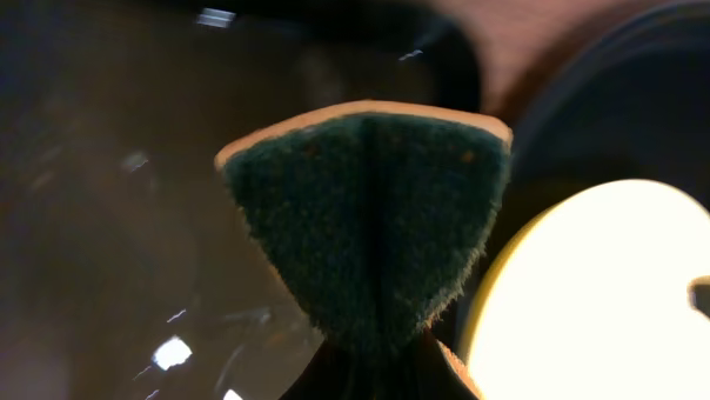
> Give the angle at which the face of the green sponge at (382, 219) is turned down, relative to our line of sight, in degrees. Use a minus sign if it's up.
4
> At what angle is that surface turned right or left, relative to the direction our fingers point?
right by 4 degrees
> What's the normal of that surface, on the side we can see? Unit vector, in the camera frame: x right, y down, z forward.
(0.01, 0.03, -1.00)
